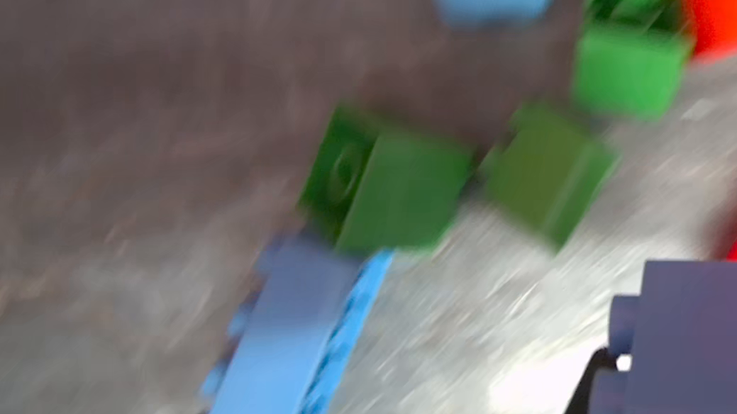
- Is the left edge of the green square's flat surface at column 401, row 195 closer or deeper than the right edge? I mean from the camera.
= closer
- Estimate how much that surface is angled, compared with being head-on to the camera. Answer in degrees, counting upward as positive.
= -24
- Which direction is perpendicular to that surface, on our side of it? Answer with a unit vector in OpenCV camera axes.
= (0.39, 0.38, -0.84)
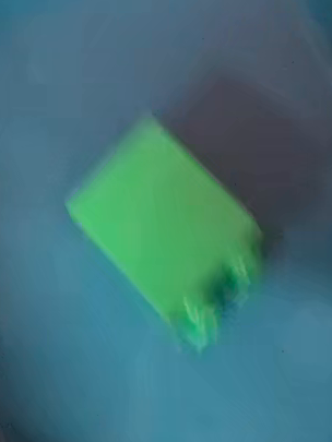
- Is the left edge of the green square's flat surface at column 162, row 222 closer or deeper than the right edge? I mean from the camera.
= deeper
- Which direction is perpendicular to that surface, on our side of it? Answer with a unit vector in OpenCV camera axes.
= (-0.14, -0.20, -0.97)
